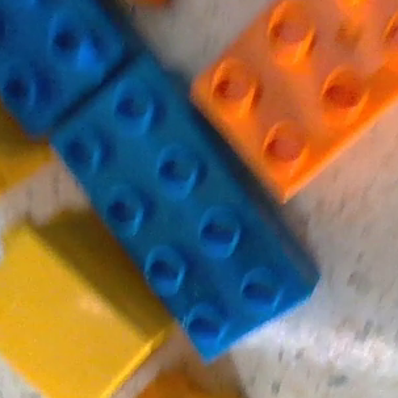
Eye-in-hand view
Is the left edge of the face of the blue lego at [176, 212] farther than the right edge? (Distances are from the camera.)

Yes

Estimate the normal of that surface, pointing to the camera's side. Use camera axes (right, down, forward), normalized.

(-0.32, 0.12, -0.94)

